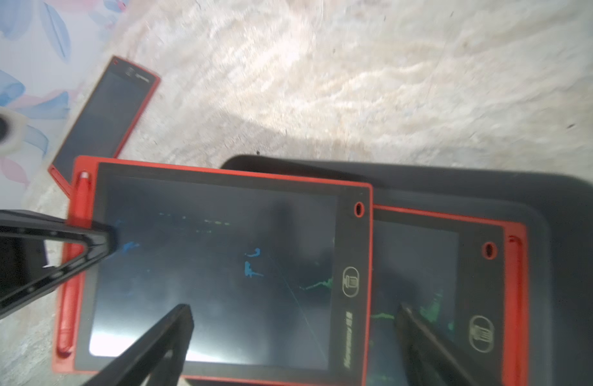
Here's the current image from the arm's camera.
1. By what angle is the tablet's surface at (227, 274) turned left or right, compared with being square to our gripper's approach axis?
0°
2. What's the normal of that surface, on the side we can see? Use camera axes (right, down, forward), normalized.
x=0.01, y=-0.12, z=-0.99
